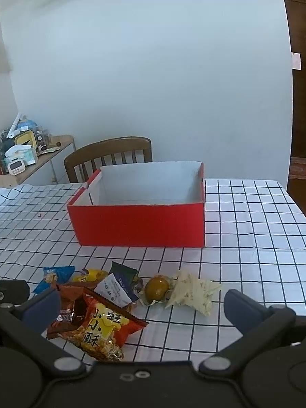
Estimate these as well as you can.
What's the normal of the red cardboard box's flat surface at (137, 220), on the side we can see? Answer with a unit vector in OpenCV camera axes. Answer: [-0.16, 0.57, -0.80]
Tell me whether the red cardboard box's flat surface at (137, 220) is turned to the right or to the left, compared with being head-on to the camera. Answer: left
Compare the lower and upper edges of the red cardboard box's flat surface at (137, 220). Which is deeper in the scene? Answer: lower
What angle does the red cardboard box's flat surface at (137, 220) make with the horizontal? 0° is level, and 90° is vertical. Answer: 85°
